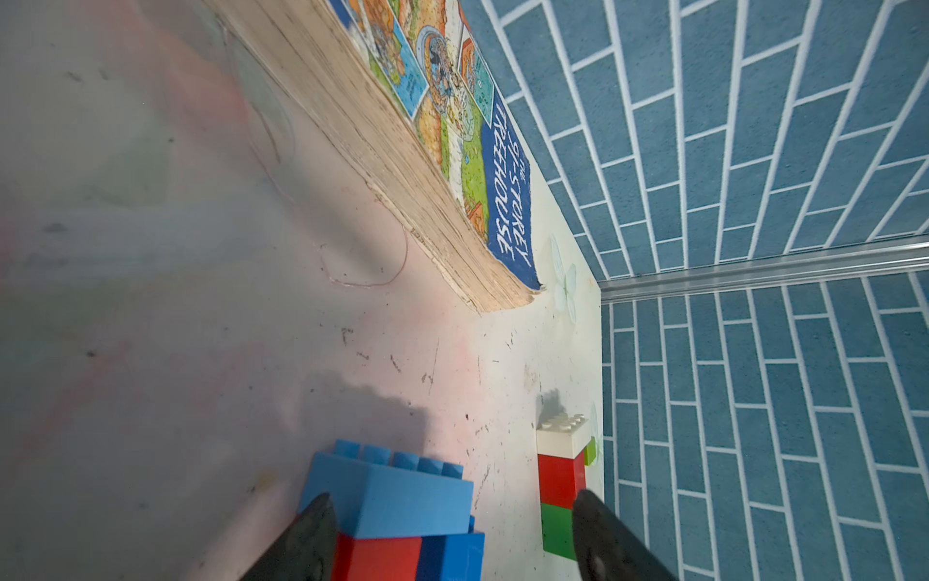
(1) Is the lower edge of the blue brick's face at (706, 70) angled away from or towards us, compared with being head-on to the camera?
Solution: Away from us
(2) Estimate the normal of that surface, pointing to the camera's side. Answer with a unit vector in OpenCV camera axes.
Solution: (-0.10, 0.91, -0.40)
